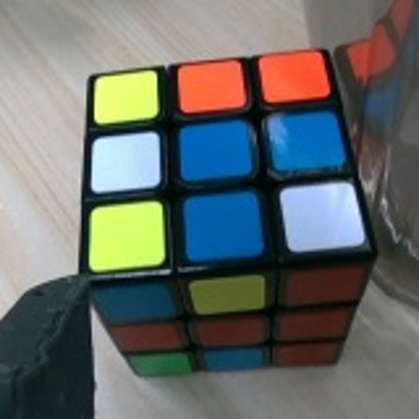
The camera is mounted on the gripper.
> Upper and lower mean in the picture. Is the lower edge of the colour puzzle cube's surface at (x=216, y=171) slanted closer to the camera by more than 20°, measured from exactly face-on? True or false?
True
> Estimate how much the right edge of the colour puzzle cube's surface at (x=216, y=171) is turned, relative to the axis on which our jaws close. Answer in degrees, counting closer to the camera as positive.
6
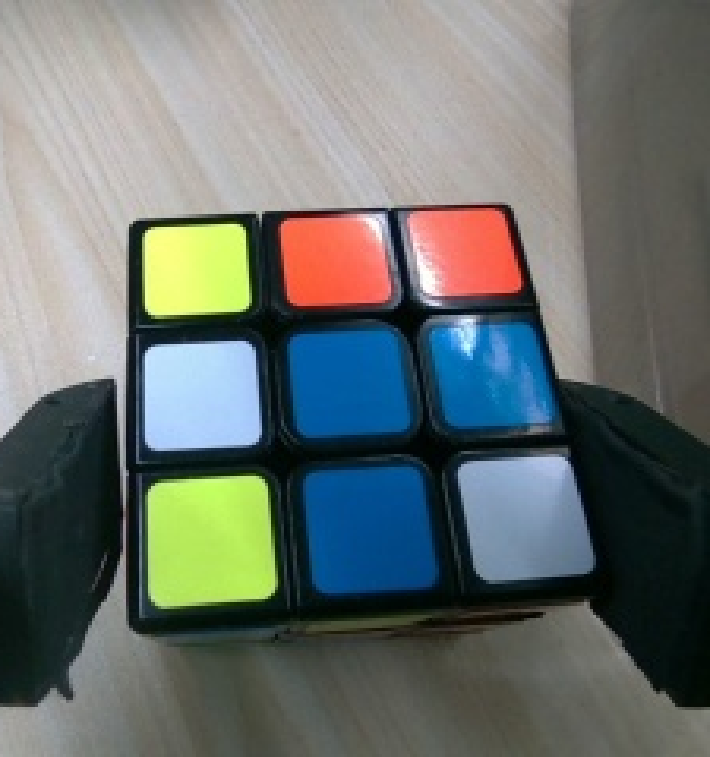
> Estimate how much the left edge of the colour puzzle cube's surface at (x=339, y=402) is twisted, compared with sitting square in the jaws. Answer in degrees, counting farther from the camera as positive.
-1
